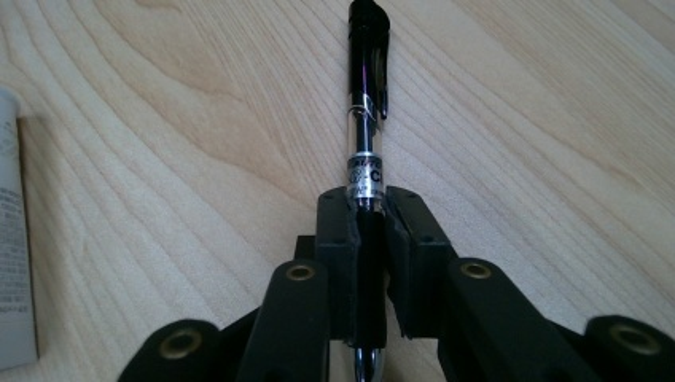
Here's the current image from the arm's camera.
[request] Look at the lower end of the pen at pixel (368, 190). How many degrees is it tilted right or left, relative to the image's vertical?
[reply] 2 deg right
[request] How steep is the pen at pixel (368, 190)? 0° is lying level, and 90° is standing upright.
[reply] 0 deg
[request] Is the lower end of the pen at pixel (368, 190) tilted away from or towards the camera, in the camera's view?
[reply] towards
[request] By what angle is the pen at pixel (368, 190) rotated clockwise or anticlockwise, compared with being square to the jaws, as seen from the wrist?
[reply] 1 deg anticlockwise
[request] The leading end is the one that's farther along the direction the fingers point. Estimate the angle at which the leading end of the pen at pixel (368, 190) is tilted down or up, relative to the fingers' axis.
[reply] 53 deg up
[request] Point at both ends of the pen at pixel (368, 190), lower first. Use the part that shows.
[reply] (375, 381) and (361, 0)
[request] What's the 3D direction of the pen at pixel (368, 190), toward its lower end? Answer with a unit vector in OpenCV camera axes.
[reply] [0.00, 0.95, -0.33]
